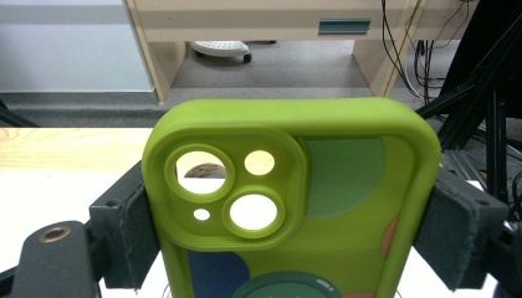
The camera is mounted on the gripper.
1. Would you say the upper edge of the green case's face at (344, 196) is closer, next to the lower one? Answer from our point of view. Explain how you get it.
Normal (right, down, forward): [0.04, 0.43, -0.90]
Result: yes
